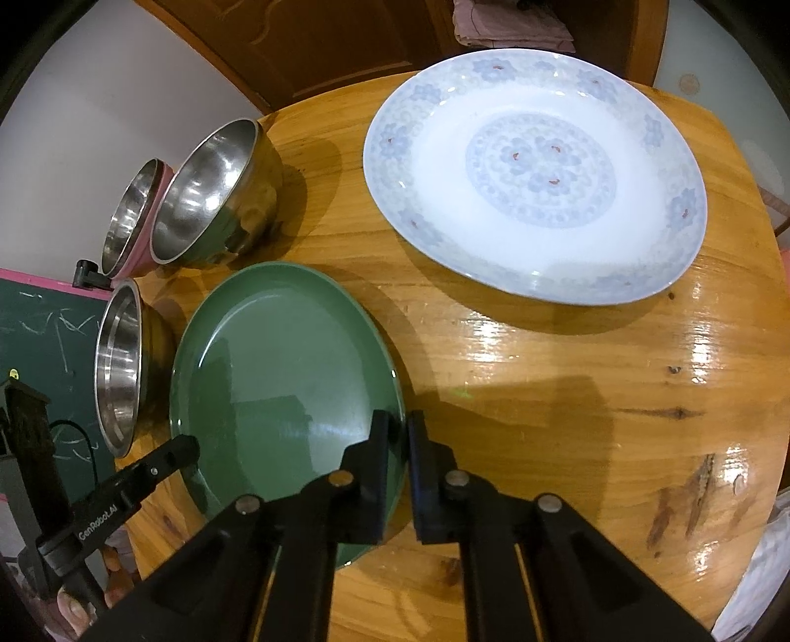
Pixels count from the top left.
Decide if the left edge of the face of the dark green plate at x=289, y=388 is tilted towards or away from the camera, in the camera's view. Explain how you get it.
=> Normal (right, down, forward): x=-0.32, y=-0.18, z=-0.93
Result: away from the camera
